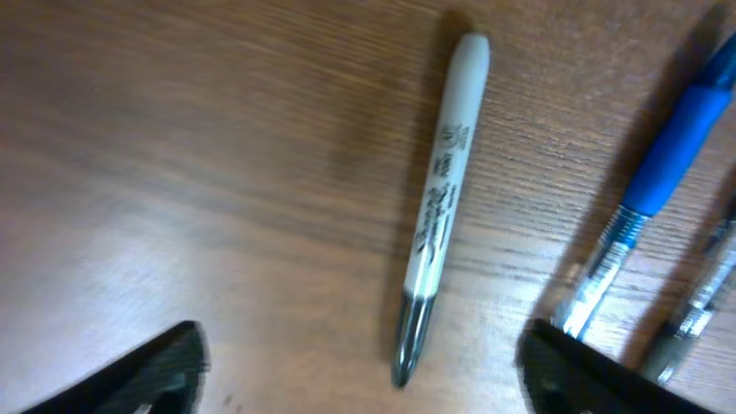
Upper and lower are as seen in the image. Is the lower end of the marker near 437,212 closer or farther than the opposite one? farther
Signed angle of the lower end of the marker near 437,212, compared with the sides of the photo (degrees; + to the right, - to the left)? -12
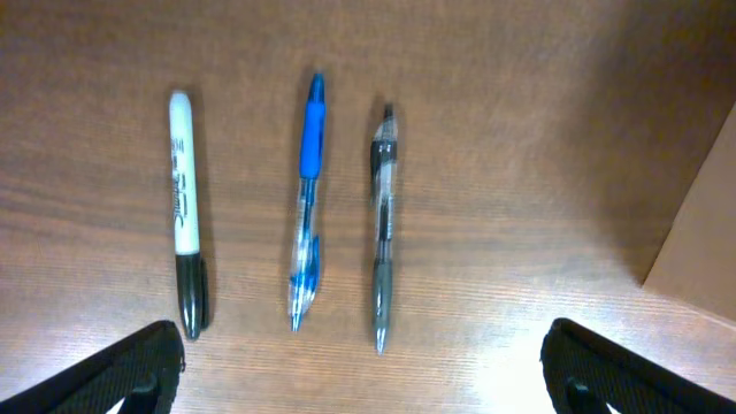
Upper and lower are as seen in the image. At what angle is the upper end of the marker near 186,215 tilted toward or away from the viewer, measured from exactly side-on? toward the viewer by 6°
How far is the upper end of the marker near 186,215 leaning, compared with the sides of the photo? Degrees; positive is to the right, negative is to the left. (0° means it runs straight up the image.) -4
